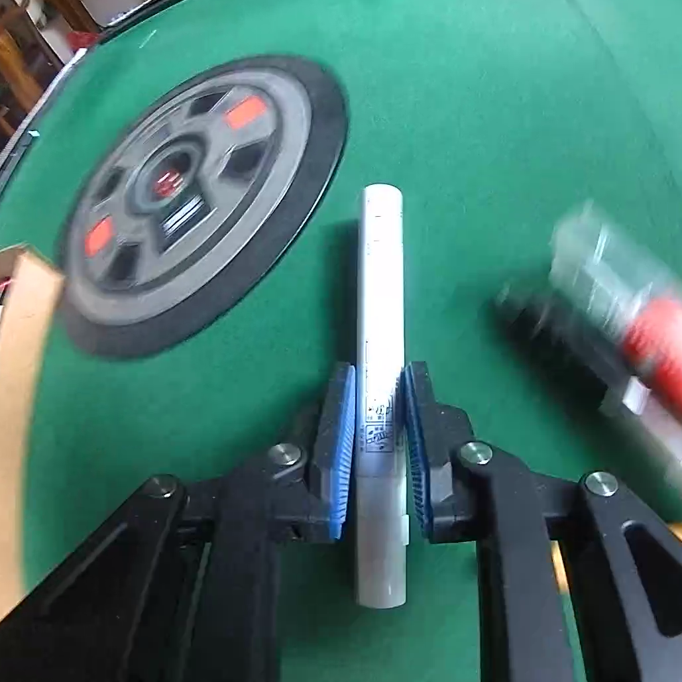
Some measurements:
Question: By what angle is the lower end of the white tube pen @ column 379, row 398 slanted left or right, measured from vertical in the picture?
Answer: 0 degrees.

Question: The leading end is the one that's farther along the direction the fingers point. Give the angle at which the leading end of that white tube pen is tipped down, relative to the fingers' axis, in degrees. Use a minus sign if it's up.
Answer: -50

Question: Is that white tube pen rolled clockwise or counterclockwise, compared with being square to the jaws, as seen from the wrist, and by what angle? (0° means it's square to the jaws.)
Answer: 0 degrees.

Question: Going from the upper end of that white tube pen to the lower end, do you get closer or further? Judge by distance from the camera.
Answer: Closer.

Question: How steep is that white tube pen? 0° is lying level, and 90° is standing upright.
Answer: 3 degrees.

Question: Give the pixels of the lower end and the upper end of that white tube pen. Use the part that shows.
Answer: column 379, row 608 and column 380, row 183

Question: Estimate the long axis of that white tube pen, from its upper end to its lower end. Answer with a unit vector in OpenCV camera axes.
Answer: [-0.04, 0.97, -0.26]

